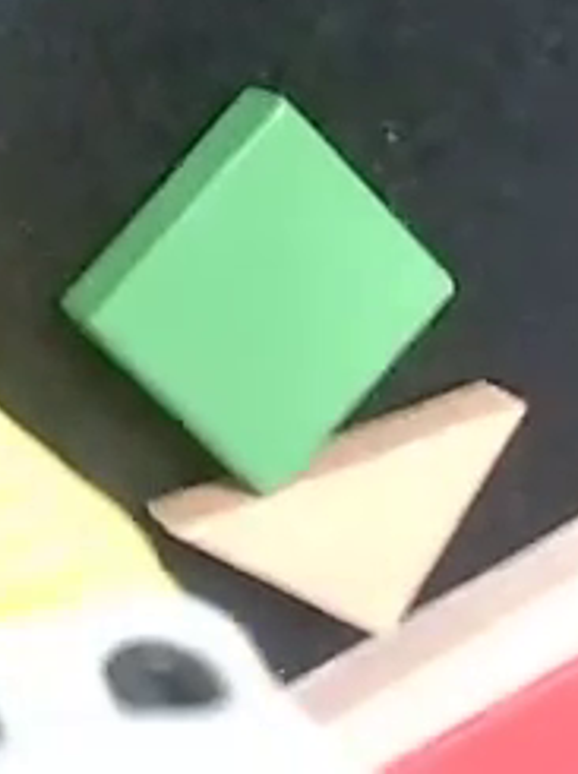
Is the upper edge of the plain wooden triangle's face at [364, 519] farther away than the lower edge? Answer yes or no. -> No
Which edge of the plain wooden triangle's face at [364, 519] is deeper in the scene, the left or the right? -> Right
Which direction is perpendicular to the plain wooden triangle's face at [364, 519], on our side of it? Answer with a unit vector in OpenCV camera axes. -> x=0.50, y=0.31, z=-0.81
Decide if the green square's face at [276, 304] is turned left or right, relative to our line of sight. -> Right
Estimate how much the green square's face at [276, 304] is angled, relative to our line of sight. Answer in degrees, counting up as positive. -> -21
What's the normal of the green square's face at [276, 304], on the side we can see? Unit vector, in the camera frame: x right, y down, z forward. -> x=0.53, y=0.35, z=-0.77
